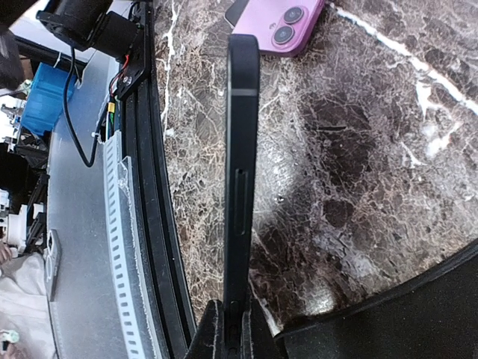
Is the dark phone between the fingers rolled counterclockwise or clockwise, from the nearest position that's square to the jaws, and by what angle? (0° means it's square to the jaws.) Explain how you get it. Ends: upper (245, 34); lower (231, 358)
Axis, lower to upper (right, down, forward): [0.04, -0.94, -0.34]
Fingers: [-0.02, -0.43, 0.90]
Result: 2° CW.
